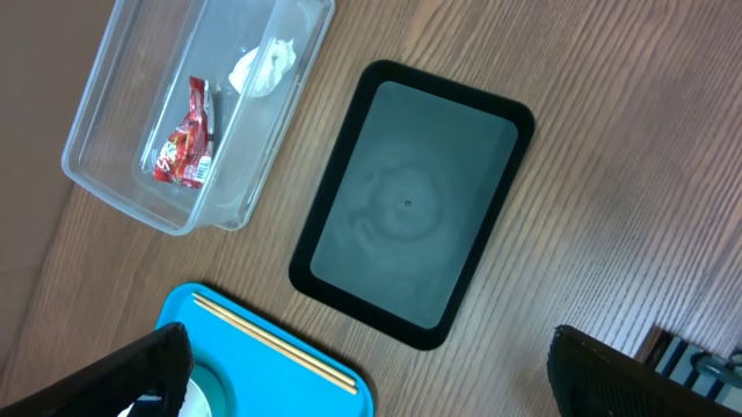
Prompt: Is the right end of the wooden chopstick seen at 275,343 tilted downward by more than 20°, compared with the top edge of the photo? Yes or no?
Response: Yes.

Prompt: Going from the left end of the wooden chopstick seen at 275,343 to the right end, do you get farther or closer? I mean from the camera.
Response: Closer.

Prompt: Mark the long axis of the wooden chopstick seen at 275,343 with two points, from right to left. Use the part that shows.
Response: 358,389 and 191,295

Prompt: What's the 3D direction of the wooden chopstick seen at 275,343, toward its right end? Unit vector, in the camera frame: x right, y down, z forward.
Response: [0.90, 0.39, -0.22]

